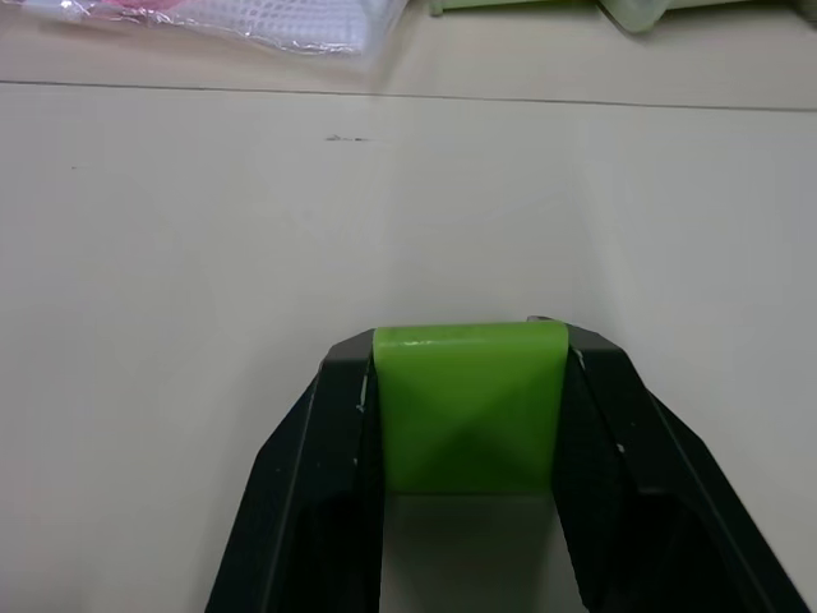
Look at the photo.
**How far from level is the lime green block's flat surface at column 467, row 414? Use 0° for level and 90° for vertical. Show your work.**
Normal (right, down, forward): x=-0.04, y=0.34, z=-0.94
Up: x=0.01, y=-0.55, z=-0.83
Result: 53°

